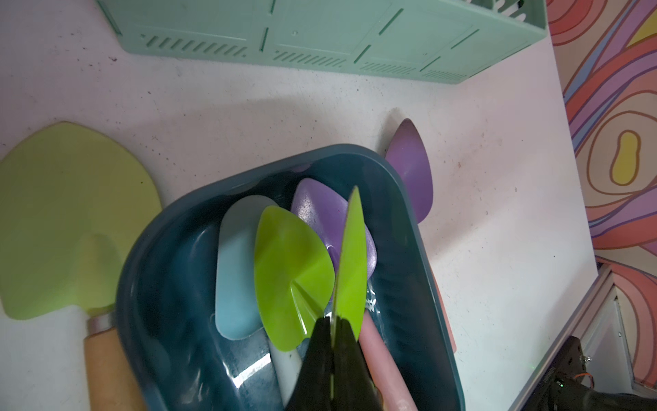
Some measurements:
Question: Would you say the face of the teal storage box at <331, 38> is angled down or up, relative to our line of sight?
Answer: Down.

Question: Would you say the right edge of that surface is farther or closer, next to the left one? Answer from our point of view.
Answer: Farther.

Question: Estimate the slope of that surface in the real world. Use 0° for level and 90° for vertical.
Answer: 89 degrees.

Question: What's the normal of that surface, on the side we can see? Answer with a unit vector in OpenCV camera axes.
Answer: [0.15, 0.99, 0.03]

